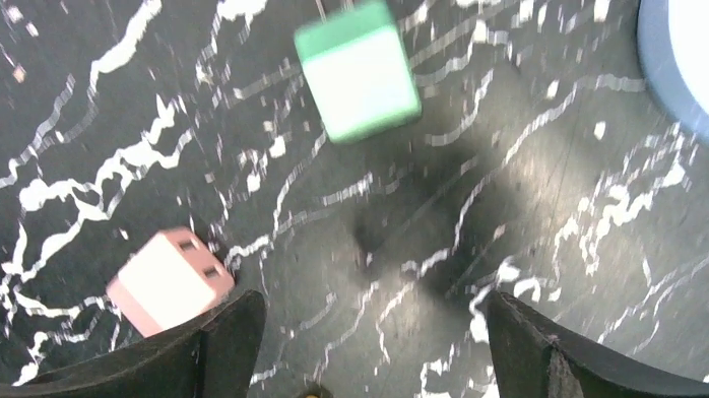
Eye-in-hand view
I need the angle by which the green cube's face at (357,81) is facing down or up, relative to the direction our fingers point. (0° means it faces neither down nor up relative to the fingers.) up by 31 degrees
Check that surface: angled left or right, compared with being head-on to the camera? left
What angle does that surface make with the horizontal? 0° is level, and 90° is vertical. 8 degrees
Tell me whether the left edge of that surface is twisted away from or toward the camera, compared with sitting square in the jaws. away
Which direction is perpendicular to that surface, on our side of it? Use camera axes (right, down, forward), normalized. (-0.24, 0.21, -0.95)
